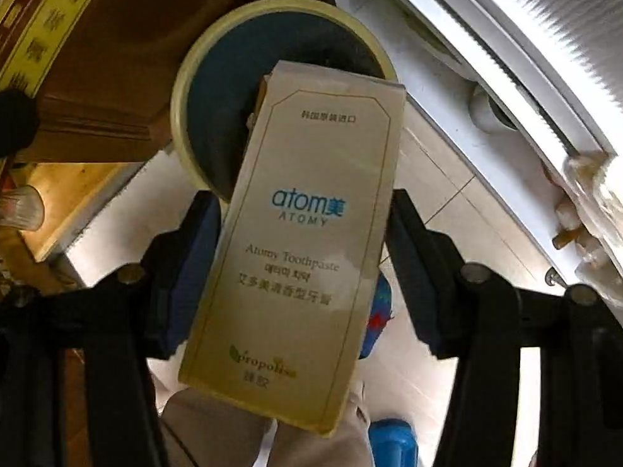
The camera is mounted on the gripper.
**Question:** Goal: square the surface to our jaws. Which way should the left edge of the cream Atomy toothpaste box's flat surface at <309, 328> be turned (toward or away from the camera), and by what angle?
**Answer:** Turn it 11 degrees toward the camera.

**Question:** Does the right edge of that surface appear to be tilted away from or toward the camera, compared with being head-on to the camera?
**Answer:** Toward.

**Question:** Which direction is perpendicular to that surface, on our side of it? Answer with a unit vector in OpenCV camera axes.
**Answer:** x=-0.16, y=-0.25, z=-0.96

